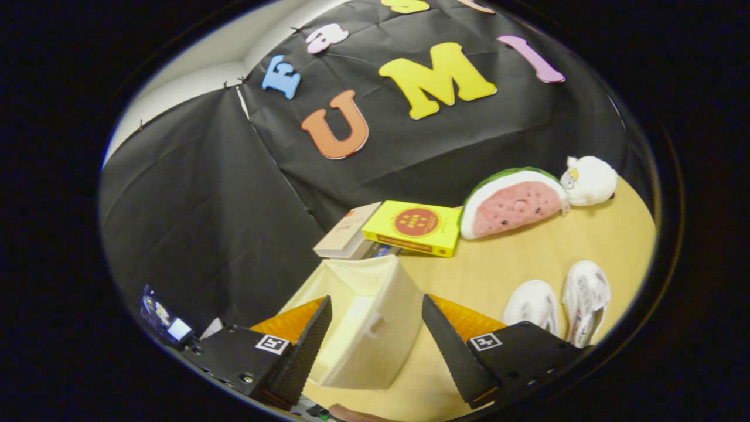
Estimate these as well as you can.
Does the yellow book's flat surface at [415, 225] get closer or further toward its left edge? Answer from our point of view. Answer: Further.
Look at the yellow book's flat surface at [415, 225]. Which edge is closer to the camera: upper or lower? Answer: The lower edge.
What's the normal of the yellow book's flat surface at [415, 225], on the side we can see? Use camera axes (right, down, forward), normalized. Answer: x=-0.24, y=-0.78, z=-0.58
